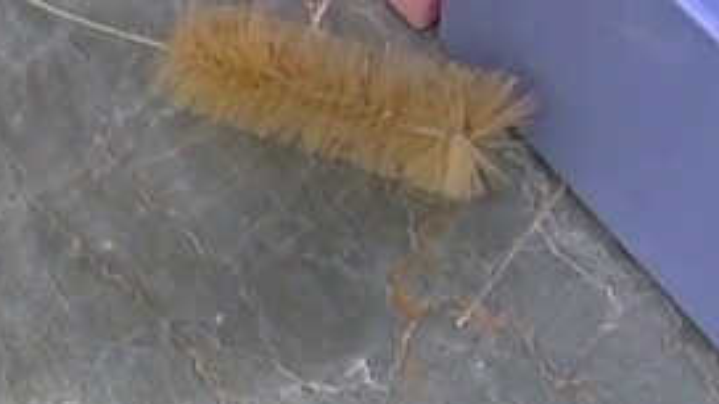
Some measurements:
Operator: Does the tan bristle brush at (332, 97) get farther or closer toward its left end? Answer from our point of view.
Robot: Farther
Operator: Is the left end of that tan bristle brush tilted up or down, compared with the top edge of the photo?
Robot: Up
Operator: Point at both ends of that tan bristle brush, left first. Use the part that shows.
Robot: (164, 53) and (513, 144)
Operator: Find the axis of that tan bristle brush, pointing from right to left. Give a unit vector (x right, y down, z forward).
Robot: [-0.89, -0.35, 0.30]
